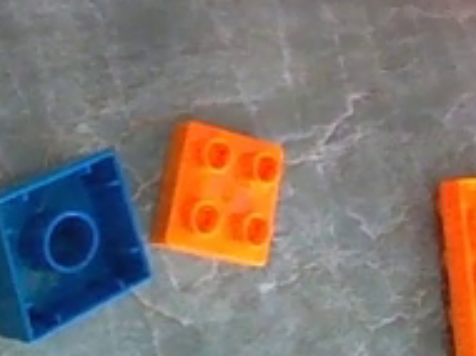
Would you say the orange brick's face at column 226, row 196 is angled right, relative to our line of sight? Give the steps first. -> Normal (right, down, forward): [0.49, -0.05, -0.87]
Result: yes
